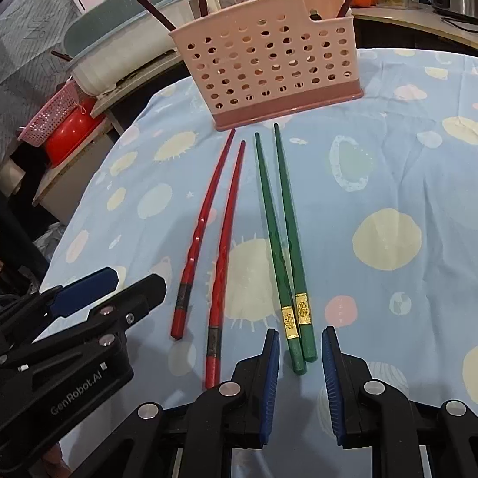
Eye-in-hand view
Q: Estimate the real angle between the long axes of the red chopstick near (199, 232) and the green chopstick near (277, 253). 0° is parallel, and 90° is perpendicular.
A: 13°
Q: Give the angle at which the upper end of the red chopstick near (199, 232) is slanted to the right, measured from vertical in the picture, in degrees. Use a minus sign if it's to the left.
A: 16
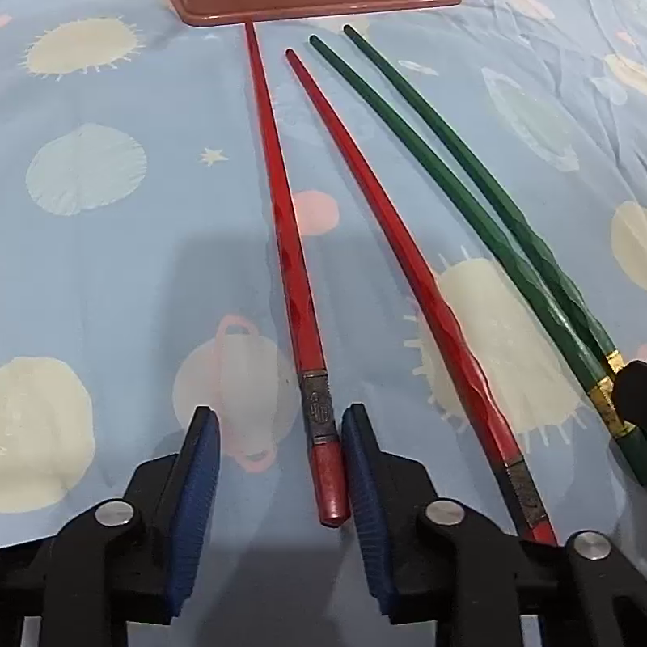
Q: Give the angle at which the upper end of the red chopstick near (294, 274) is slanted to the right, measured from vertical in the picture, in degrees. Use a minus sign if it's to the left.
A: -10
